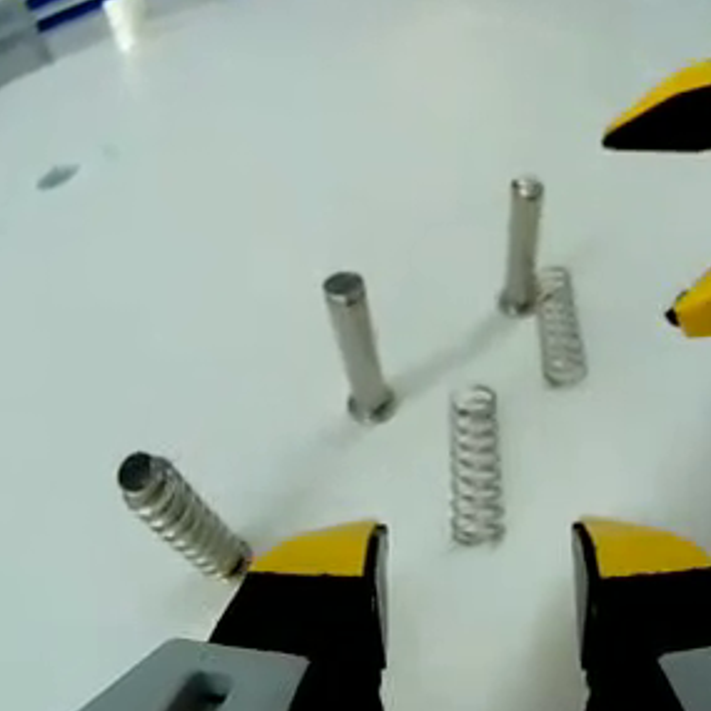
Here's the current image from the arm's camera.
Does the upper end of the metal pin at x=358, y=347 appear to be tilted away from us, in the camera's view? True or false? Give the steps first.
Ends: upper x=340, y=272; lower x=378, y=422
Axis, lower to upper (right, down, forward): x=-0.17, y=-0.64, z=-0.75
Result: false
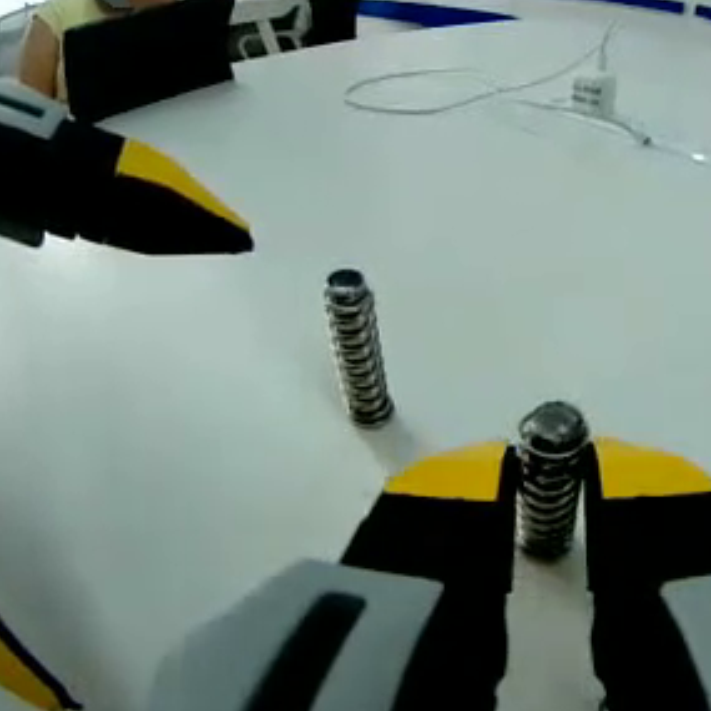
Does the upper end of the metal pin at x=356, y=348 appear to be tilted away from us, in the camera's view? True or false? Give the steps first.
Ends: upper x=343, y=269; lower x=373, y=426
Axis, lower to upper (right, down, forward): x=-0.13, y=-0.74, z=-0.66
Result: false
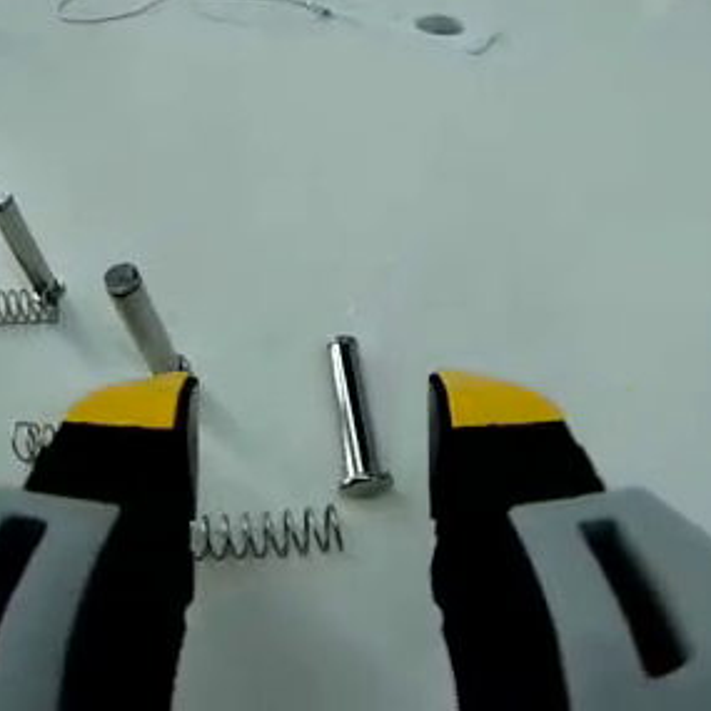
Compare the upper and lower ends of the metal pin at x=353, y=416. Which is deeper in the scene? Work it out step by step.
Ends: upper x=340, y=335; lower x=366, y=496
Axis, lower to upper (right, down, forward): x=-0.14, y=-0.80, z=0.58
Result: upper
